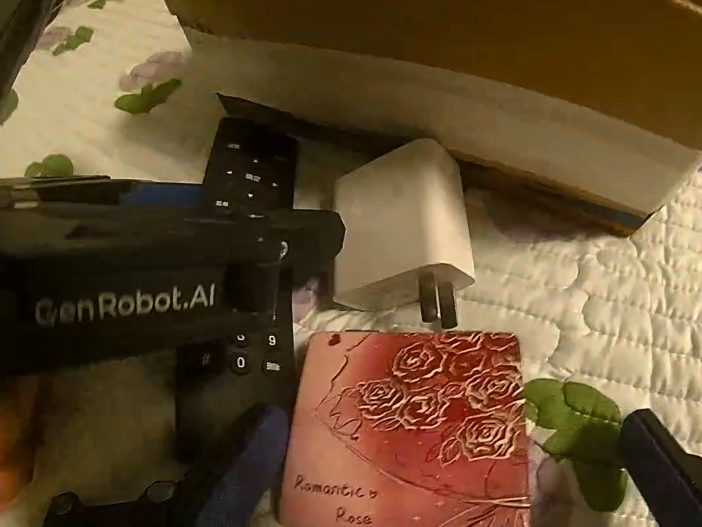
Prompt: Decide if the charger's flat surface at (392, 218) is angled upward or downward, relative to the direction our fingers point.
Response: up

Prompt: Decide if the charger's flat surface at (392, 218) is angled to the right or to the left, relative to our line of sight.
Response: left

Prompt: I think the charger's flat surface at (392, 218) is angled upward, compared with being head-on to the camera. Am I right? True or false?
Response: true

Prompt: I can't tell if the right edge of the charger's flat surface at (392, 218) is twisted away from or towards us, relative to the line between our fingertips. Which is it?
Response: towards

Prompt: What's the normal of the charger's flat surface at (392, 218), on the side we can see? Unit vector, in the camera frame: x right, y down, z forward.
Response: [-0.56, -0.35, -0.75]

